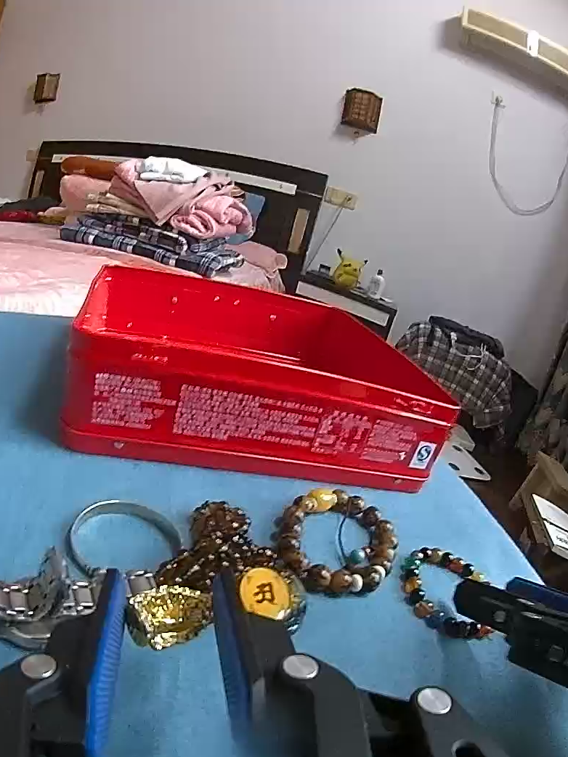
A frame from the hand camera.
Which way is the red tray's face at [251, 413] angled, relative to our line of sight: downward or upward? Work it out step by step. Normal (right, down, forward): x=0.28, y=0.38, z=-0.88
Result: Downward.
